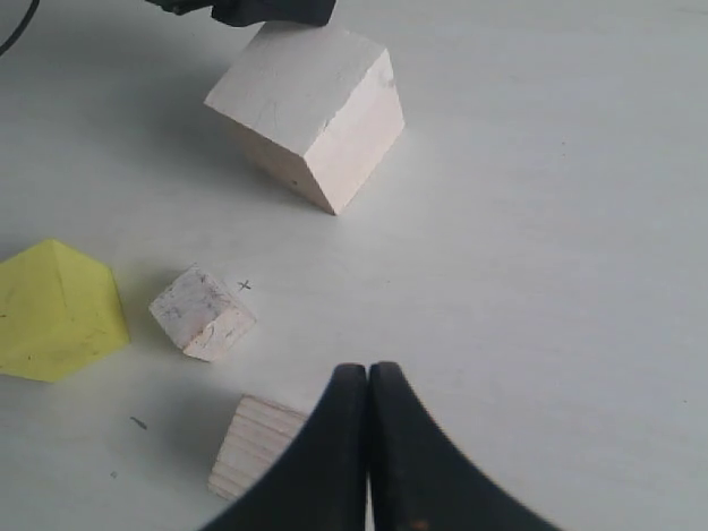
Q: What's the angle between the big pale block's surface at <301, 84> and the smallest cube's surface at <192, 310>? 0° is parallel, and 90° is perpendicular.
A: 3 degrees.
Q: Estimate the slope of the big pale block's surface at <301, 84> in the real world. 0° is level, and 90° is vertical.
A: 3 degrees.
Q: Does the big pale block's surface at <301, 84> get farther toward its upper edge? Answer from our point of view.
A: Yes.
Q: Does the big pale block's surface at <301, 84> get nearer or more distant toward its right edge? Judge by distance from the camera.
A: Nearer.
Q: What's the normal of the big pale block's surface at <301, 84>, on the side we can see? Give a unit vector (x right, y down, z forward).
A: (-0.19, -0.36, -0.92)
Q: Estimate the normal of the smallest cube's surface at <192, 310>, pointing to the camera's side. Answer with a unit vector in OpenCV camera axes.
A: (-0.21, -0.32, -0.92)
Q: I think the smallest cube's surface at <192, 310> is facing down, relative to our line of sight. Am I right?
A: No.
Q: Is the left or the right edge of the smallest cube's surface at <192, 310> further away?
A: Left.
